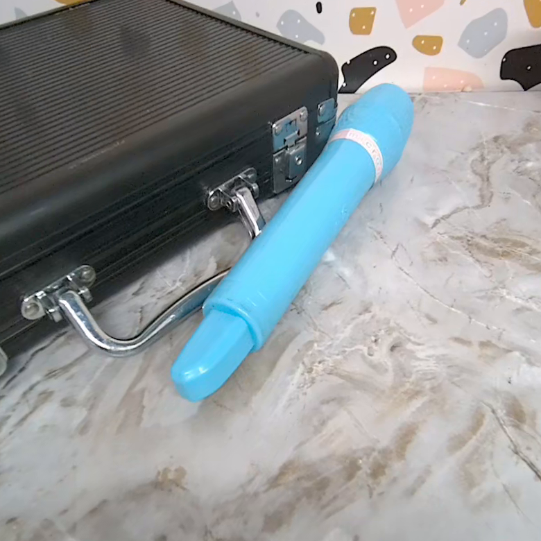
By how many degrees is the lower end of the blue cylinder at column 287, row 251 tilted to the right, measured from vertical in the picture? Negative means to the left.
-37
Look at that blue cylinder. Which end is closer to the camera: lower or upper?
lower
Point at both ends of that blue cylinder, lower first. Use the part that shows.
column 181, row 395 and column 405, row 92
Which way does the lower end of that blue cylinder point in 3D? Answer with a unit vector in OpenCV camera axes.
[-0.51, 0.64, -0.57]
